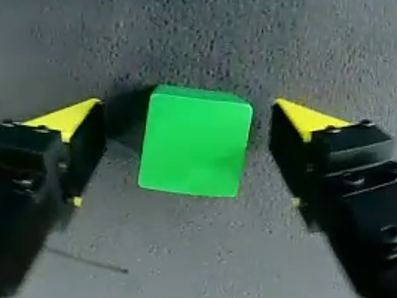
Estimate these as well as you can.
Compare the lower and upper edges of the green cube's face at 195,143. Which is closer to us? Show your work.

Normal (right, down, forward): x=0.06, y=0.28, z=-0.96
Result: The upper edge

